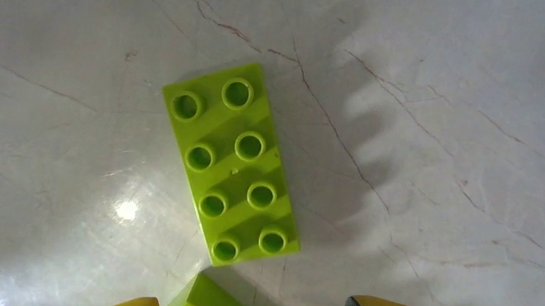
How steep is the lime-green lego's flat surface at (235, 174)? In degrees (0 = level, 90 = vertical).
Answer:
2 degrees
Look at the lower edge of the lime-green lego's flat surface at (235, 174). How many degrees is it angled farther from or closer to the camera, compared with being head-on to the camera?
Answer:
15 degrees farther from the camera
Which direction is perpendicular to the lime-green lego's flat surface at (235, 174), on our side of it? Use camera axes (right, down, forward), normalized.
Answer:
x=0.00, y=0.21, z=-0.98
